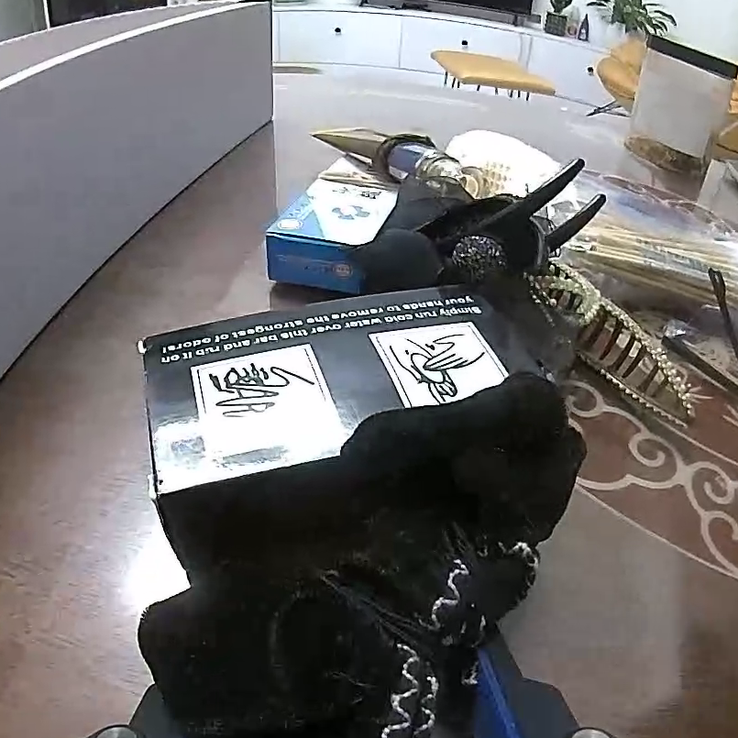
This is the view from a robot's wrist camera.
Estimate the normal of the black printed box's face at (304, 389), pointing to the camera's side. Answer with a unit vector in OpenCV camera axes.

(0.05, -0.76, -0.65)

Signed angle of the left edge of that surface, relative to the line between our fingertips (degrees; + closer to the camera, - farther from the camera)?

0

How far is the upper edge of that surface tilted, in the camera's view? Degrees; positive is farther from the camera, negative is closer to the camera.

47

